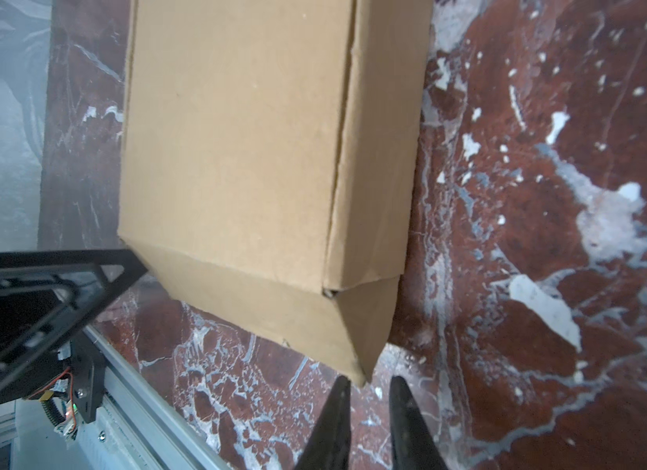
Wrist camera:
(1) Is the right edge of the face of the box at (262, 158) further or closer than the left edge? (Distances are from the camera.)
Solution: closer
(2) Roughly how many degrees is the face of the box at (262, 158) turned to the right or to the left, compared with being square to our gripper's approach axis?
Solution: to the left by 33 degrees
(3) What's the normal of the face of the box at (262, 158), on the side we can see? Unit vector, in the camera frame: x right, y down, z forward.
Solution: x=-0.62, y=-0.04, z=-0.78
